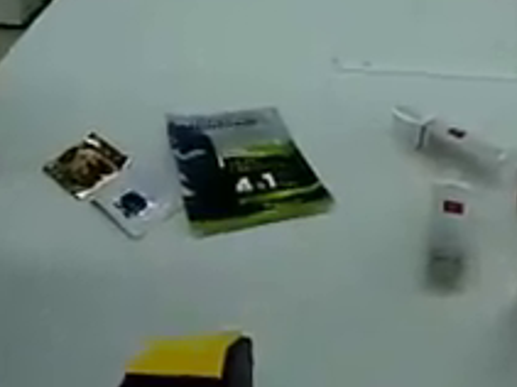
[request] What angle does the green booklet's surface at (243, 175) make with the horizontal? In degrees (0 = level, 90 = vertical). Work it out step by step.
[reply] Normal (right, down, forward): [0.02, -0.79, -0.62]
Up: [0.01, -0.79, -0.61]
Result: 1°
